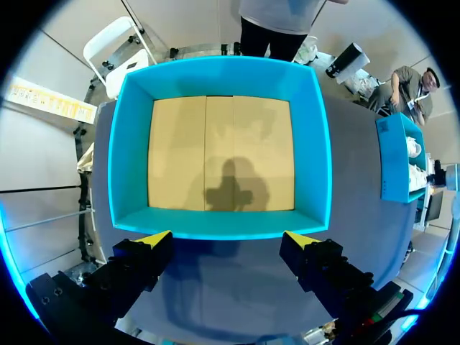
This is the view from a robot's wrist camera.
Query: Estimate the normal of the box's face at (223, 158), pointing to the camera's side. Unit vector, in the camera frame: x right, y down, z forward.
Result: (0.02, -0.02, -1.00)
